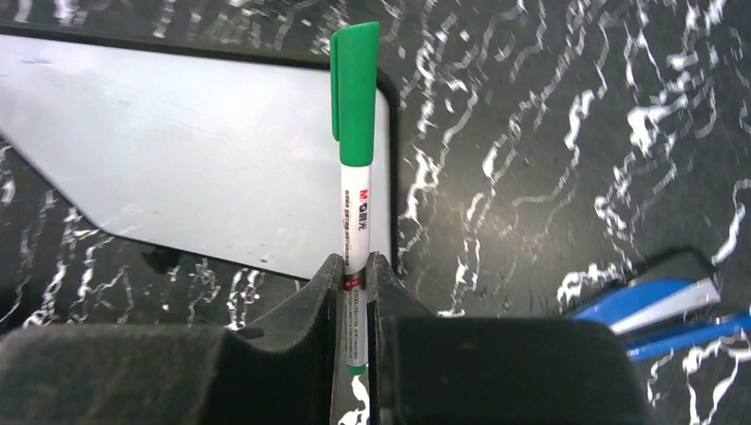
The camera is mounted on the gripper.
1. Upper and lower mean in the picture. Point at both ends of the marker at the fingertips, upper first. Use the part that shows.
351,22 and 358,374
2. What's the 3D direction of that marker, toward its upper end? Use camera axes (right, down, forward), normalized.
(0.01, -0.89, -0.45)
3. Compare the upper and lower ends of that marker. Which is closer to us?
upper
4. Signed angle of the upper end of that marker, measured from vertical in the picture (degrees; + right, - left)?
-1
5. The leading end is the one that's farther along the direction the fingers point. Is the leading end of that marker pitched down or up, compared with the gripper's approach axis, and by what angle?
67° up
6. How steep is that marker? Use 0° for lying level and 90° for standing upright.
31°
